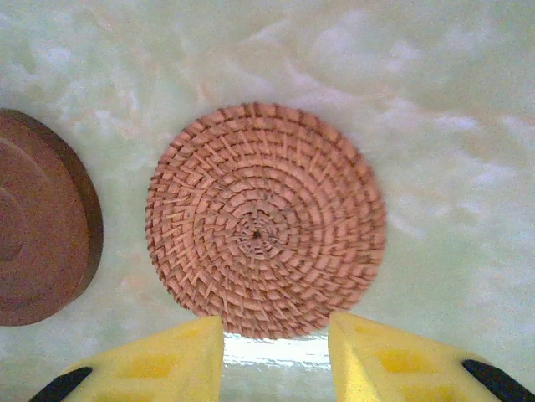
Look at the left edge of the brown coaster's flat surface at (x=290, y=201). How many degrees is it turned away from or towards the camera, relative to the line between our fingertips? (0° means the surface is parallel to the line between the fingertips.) 7 degrees away from the camera
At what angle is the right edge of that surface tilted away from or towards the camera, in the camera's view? 4 degrees towards the camera
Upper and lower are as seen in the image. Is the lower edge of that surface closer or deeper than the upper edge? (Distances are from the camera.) deeper
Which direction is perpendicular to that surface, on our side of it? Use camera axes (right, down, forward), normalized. [-0.14, 0.21, -0.97]
